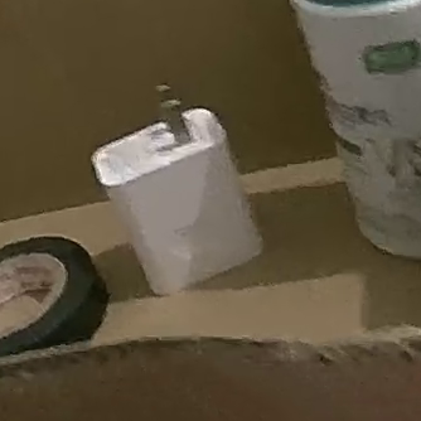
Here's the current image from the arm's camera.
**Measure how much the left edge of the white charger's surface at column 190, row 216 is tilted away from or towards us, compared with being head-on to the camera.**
towards by 15°

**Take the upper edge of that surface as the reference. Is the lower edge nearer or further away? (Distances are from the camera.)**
further away

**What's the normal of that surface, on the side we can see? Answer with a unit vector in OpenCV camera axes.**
[0.25, 0.44, -0.86]

